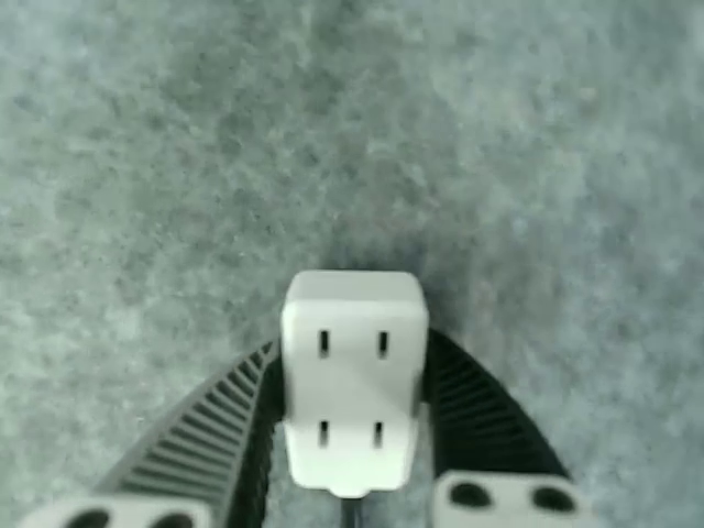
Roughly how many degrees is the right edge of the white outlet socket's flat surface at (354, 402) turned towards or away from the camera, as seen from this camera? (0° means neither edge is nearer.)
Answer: 2° away from the camera
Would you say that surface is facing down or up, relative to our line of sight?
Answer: down
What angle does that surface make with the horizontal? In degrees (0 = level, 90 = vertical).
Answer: 5°
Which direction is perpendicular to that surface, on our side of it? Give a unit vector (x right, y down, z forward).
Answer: x=0.03, y=0.34, z=-0.94
